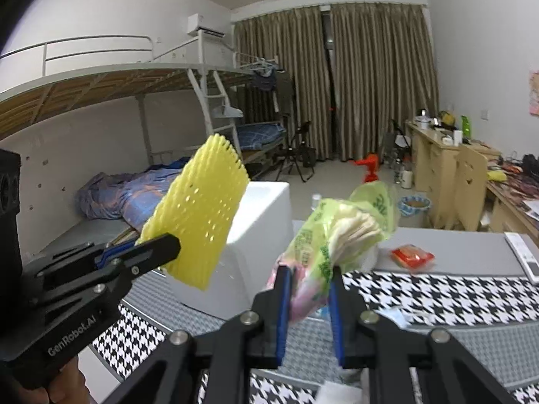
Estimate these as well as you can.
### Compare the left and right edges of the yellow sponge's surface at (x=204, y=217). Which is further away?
The right edge.

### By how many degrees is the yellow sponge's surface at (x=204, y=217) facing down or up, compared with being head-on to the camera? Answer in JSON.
{"direction": "down", "degrees": 6}

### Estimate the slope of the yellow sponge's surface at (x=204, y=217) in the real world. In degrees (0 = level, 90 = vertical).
85 deg.

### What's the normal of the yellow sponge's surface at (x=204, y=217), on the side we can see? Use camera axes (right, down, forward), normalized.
x=0.80, y=0.05, z=-0.59

